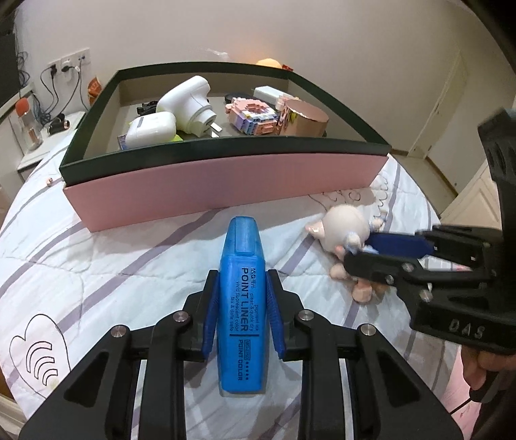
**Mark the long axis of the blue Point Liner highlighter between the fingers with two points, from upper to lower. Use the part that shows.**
(243, 216) and (241, 392)

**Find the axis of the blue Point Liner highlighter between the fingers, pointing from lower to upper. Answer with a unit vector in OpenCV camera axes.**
[-0.03, -0.88, 0.48]

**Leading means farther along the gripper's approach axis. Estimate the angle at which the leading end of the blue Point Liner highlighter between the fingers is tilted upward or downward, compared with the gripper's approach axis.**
47 deg up

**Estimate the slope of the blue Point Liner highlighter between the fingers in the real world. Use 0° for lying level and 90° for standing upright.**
8 deg

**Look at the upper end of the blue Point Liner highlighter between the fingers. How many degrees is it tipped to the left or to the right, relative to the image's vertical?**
1 deg right

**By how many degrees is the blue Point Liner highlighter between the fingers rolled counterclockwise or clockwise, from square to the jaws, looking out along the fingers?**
1 deg CW

